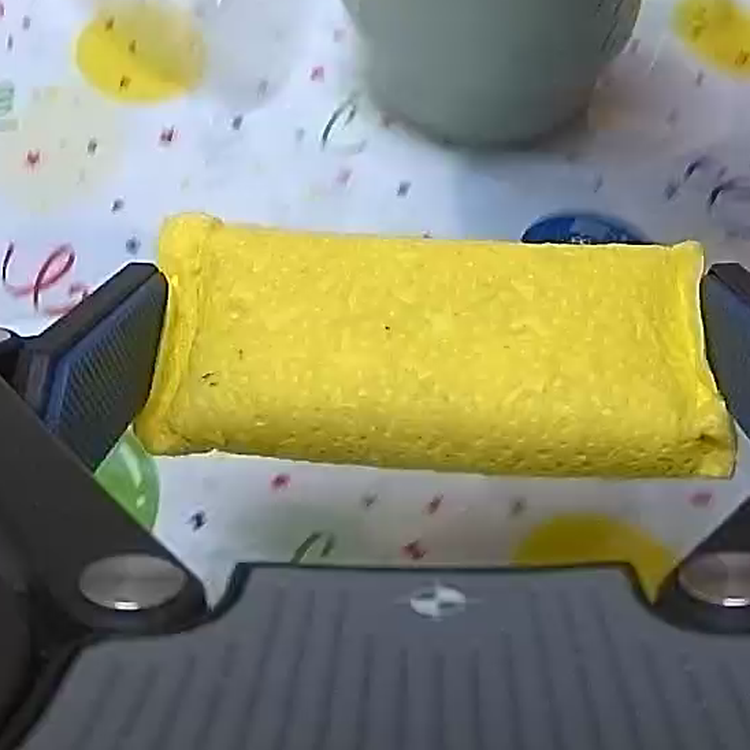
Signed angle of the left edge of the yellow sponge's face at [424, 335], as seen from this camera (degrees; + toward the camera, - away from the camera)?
-3
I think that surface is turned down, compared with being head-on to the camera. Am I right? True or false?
false
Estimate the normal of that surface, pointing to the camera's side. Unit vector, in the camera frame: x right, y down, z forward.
[-0.09, -0.39, -0.92]
